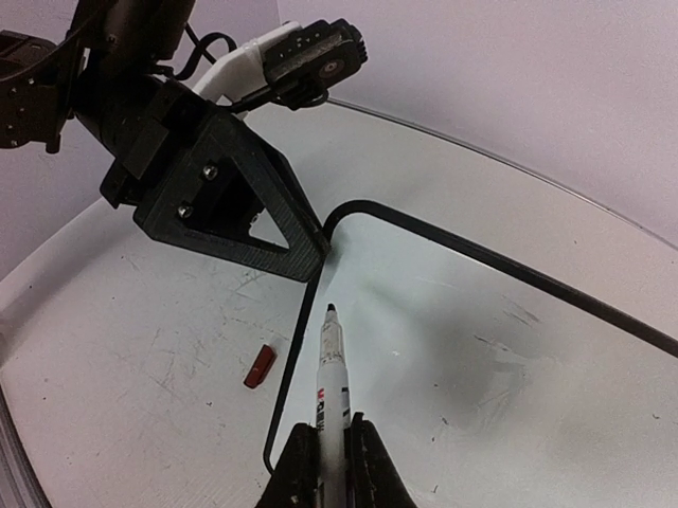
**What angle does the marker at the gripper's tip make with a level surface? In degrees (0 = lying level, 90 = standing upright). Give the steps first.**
Ends: upper x=332, y=304; lower x=334, y=507
Axis, lower to upper (right, down, forward): [-0.02, -0.46, 0.89]
Up: [-0.06, -0.66, -0.75]
Result: 21°

